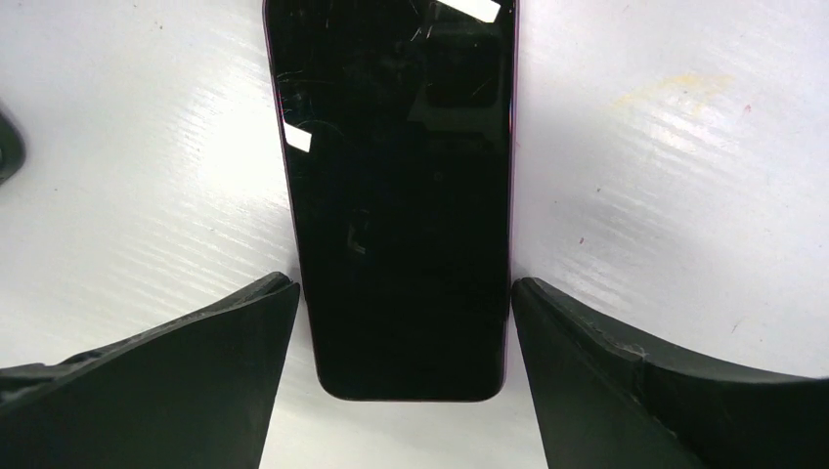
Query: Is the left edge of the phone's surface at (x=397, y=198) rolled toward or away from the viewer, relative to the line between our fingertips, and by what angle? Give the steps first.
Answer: Normal (right, down, forward): x=-0.04, y=0.35, z=-0.94
Line between the fingertips: x=1.00, y=0.01, z=0.01
Result: 3° away from the viewer
